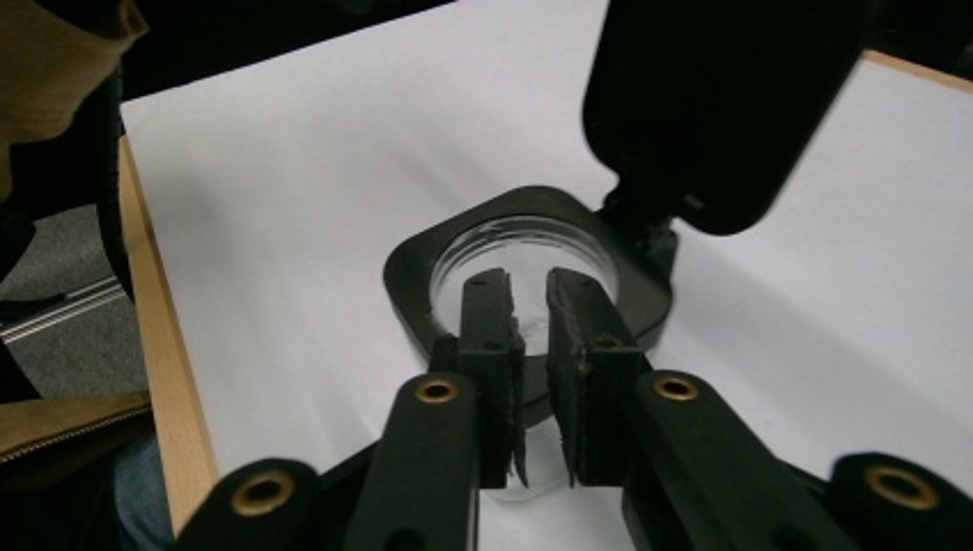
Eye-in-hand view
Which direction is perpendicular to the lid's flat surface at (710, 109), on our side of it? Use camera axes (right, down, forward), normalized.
(-0.82, 0.30, -0.49)
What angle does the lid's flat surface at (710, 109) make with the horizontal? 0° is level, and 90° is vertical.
77 degrees
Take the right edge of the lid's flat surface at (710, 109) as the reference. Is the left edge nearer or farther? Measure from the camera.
Farther
